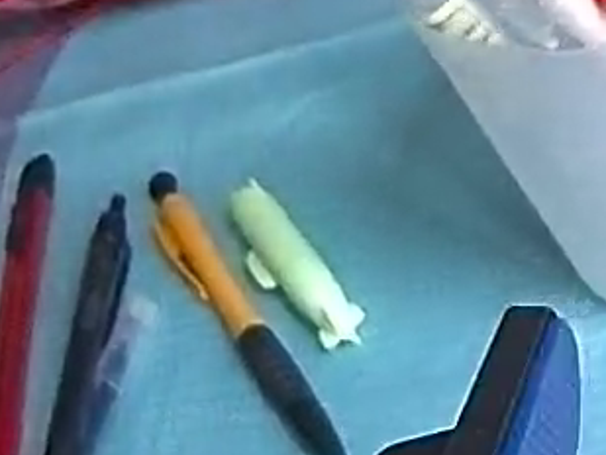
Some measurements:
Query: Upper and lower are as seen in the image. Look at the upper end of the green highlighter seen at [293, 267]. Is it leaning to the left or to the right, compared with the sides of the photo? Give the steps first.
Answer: Ends: upper [234, 189]; lower [354, 343]
Result: left
